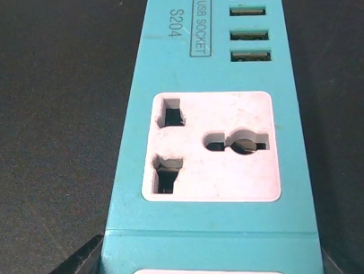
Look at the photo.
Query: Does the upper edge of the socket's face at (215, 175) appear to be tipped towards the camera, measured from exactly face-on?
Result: nope
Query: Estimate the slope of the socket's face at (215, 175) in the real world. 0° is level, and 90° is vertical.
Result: 2°
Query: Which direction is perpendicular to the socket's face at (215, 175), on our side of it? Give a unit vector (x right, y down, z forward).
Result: x=-0.09, y=-0.55, z=-0.83
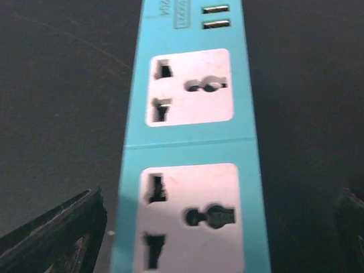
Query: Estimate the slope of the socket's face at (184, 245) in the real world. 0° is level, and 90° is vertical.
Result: 2°
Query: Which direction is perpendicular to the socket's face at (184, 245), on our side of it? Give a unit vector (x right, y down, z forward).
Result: x=-0.25, y=-0.36, z=-0.90
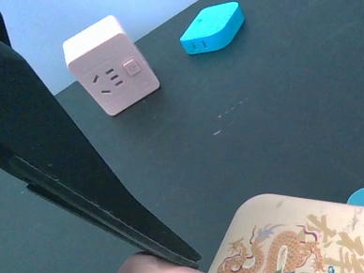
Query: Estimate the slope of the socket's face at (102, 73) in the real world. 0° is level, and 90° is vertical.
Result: 89°
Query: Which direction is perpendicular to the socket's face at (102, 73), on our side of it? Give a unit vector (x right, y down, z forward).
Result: x=0.26, y=0.45, z=-0.86
